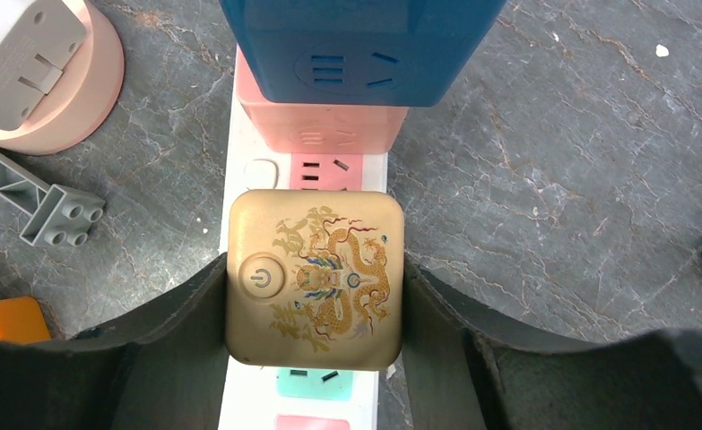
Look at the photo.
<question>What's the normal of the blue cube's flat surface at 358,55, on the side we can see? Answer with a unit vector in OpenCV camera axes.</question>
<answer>x=-0.05, y=0.99, z=-0.14</answer>
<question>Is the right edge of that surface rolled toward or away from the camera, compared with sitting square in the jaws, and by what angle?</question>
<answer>3 degrees toward</answer>
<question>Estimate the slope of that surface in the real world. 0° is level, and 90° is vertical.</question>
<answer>88 degrees</answer>
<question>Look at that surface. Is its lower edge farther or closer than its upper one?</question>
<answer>farther</answer>
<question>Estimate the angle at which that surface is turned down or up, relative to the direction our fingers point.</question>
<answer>31 degrees down</answer>
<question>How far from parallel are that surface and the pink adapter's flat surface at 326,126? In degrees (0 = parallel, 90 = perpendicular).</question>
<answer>2 degrees</answer>
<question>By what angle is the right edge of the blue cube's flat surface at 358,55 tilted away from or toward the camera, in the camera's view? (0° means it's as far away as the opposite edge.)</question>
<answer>3 degrees toward</answer>
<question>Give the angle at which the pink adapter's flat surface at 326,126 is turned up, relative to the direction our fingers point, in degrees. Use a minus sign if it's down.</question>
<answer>-32</answer>
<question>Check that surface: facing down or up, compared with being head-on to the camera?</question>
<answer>down</answer>
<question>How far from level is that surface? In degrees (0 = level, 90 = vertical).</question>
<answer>89 degrees</answer>
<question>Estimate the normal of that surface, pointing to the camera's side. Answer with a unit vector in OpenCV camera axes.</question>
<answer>x=-0.03, y=0.99, z=-0.12</answer>
